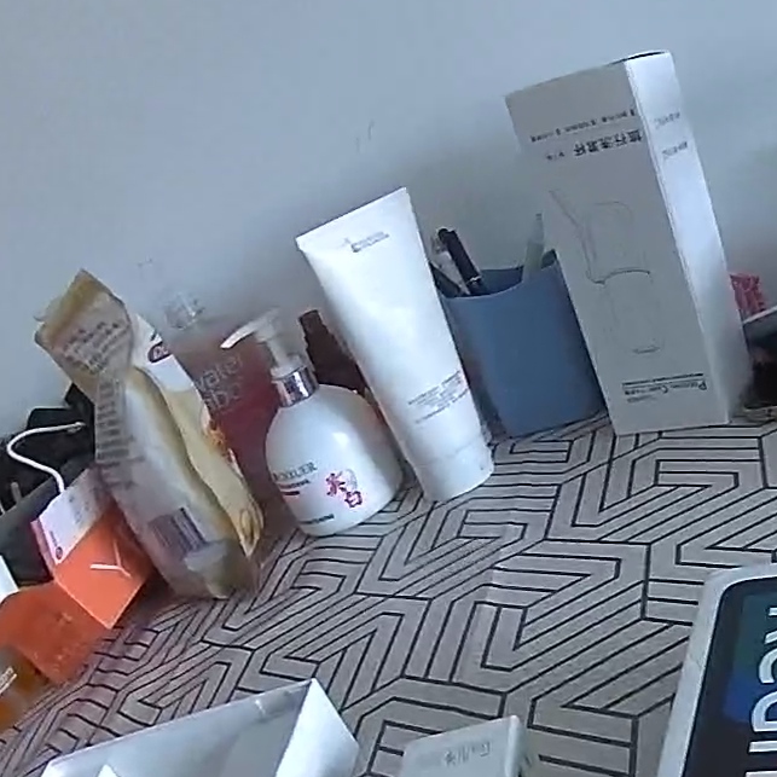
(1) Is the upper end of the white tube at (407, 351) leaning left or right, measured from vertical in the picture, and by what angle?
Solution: 22 degrees left
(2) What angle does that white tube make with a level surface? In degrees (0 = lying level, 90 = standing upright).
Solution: 86 degrees
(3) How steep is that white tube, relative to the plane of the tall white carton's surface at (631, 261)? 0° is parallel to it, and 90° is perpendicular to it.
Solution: 4 degrees
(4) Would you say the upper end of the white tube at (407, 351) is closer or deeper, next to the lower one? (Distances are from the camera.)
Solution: closer
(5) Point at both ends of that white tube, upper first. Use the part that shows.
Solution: (351, 208) and (466, 495)
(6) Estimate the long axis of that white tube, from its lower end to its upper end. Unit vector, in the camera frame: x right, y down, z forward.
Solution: [-0.40, -0.90, -0.18]
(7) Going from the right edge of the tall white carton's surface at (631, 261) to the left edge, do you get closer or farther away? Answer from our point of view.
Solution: farther away
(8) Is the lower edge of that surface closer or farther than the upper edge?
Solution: farther
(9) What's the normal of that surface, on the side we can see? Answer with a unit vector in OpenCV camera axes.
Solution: [-0.52, 0.45, -0.73]
